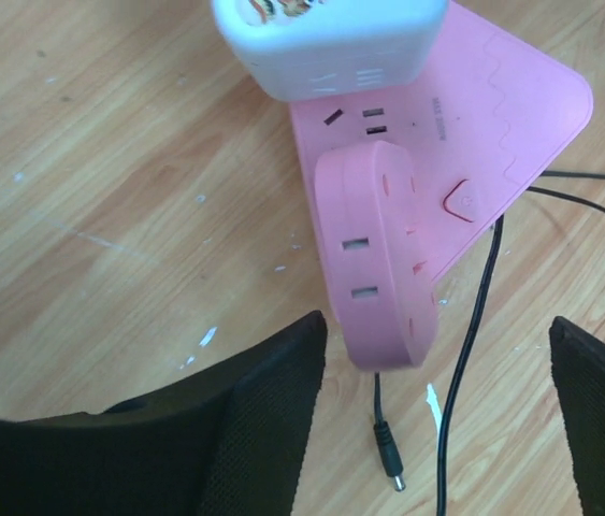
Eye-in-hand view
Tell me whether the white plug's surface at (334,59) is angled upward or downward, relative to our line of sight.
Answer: down
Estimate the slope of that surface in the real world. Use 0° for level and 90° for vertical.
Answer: 88 degrees
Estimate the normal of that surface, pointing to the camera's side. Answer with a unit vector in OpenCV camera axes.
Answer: x=0.21, y=0.98, z=0.02
